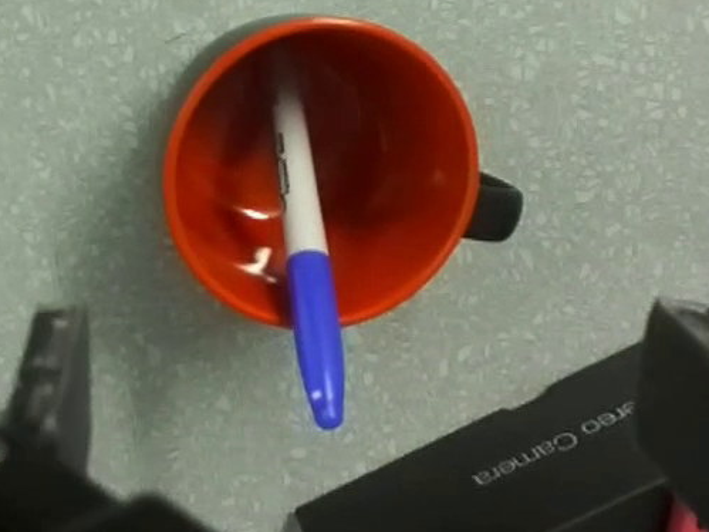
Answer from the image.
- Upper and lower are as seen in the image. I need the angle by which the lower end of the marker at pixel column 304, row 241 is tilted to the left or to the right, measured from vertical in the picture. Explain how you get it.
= Ends: lower column 327, row 430; upper column 281, row 54
Result: right by 7 degrees
